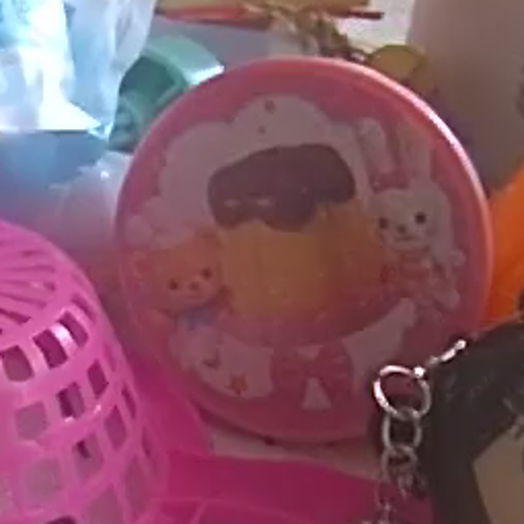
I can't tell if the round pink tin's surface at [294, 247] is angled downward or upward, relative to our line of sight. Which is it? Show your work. Normal (right, down, forward): [-0.19, 0.16, -0.97]
Result: downward
